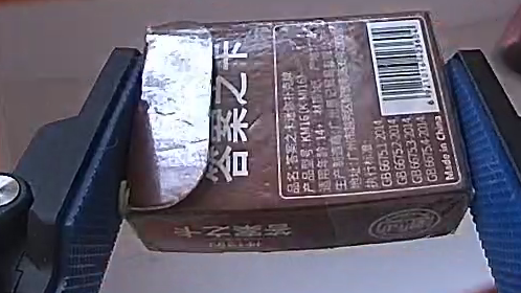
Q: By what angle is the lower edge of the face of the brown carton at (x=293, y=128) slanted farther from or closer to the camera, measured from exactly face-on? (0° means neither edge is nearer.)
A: closer by 29 deg
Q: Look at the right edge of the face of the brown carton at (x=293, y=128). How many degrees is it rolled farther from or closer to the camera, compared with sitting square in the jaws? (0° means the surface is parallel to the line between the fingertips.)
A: closer by 1 deg
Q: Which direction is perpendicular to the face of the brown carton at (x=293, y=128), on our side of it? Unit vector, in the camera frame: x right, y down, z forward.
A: x=-0.05, y=-0.46, z=-0.89
